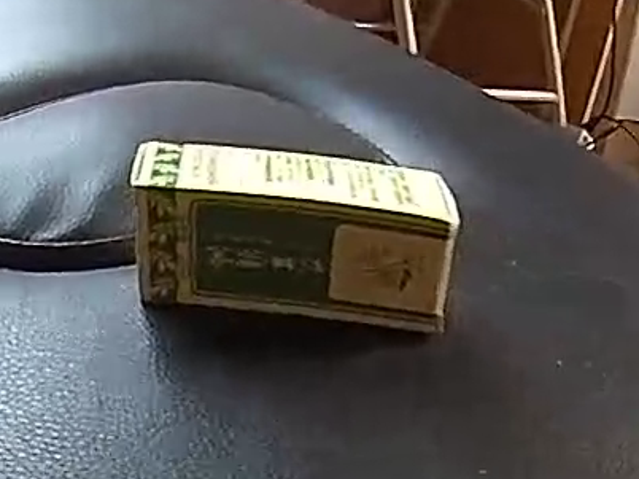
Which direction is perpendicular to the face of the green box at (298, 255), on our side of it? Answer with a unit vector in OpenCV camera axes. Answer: [0.05, 0.41, -0.91]
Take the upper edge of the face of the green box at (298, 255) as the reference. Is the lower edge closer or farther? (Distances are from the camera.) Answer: farther
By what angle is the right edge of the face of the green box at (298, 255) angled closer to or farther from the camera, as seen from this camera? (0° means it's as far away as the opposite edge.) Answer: farther from the camera by 2°
